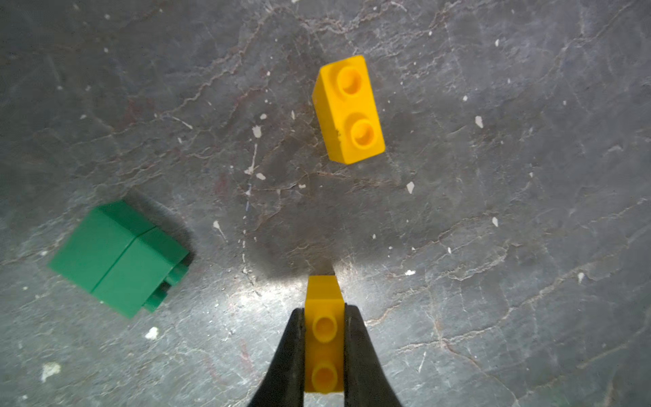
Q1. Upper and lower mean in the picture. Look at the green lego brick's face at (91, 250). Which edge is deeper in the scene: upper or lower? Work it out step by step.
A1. Normal (right, down, forward): (0.14, 0.16, -0.98)
Result: Lower

